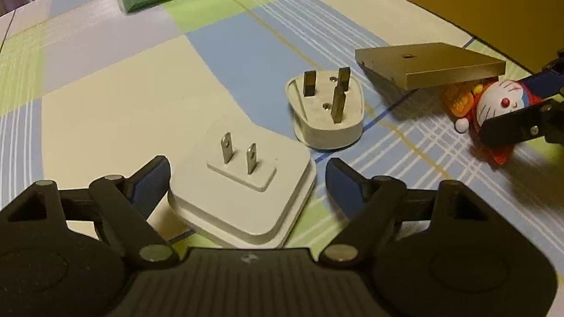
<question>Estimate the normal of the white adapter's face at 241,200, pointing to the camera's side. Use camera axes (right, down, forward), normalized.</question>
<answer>(0.08, -0.34, -0.94)</answer>
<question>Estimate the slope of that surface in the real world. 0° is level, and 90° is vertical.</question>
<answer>15°</answer>
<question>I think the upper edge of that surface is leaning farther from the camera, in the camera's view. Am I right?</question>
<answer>Yes</answer>
